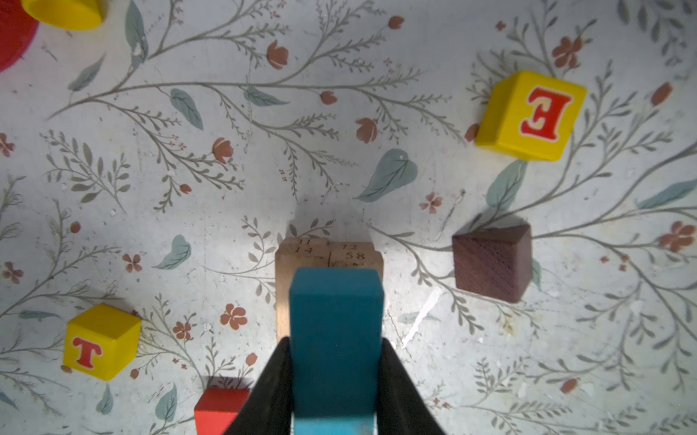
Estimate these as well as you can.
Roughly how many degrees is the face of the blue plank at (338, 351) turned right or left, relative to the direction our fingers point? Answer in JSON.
{"direction": "left", "degrees": 1}
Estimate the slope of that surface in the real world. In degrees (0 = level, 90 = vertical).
3°.
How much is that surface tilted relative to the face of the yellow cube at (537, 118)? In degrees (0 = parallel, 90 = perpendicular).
3°.
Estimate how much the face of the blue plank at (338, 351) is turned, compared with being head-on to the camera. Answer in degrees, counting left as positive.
0
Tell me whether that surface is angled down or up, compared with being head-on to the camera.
Down.
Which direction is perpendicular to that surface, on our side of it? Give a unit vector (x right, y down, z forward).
(0.04, 0.22, -0.97)
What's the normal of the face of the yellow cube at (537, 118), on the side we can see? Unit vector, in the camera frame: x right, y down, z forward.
(-0.02, 0.22, -0.98)
